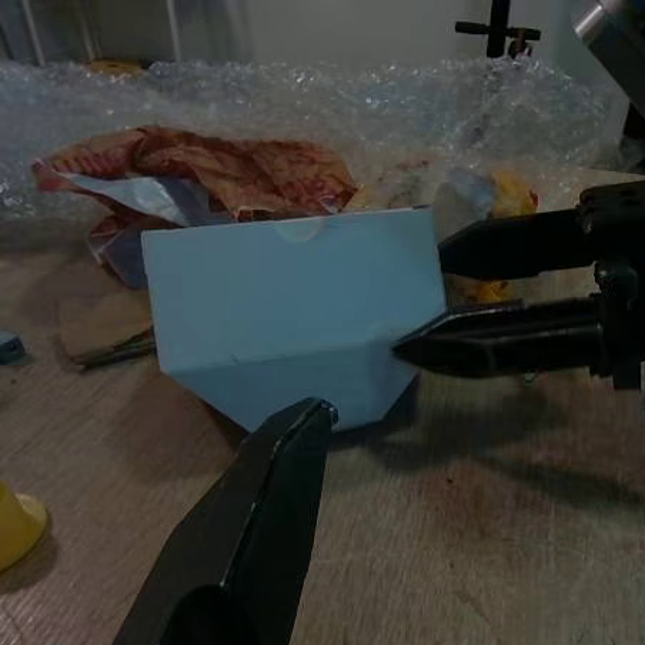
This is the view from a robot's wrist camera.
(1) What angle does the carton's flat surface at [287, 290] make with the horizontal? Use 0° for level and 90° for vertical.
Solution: 46°
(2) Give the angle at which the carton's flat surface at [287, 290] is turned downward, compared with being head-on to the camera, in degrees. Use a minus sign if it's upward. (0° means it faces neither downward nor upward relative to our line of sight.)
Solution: -12
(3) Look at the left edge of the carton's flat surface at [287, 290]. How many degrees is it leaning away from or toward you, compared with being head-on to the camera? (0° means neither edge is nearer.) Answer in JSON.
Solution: {"direction": "away", "degrees": 5}
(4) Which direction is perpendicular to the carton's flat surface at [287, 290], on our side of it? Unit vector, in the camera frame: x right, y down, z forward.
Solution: x=-0.03, y=-0.15, z=-0.99
